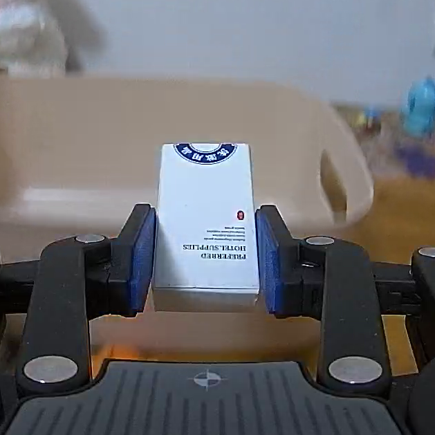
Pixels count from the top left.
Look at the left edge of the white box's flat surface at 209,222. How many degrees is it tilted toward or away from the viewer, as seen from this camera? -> toward by 1 degree
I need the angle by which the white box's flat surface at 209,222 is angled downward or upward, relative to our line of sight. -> up by 36 degrees
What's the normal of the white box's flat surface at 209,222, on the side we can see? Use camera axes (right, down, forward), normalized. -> (0.02, -0.60, -0.80)
